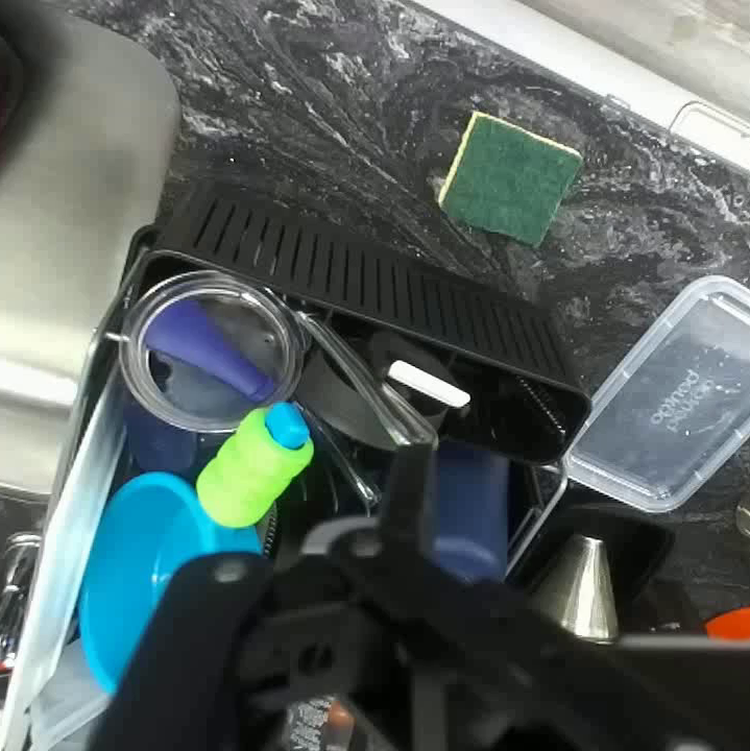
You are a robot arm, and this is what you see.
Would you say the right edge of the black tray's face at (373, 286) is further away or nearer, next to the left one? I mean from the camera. Further away
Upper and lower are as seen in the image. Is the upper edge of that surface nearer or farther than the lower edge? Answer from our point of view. Farther
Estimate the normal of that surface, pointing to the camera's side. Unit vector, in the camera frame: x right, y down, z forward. [0.35, -0.80, -0.48]
